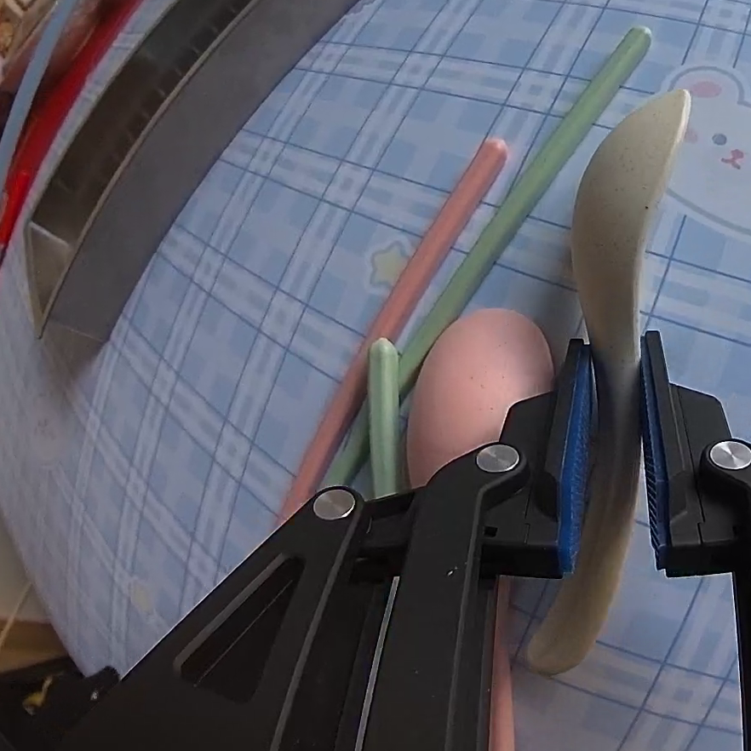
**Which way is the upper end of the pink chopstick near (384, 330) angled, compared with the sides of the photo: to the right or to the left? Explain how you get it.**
Ends: upper (503, 140); lower (284, 525)
Result: right

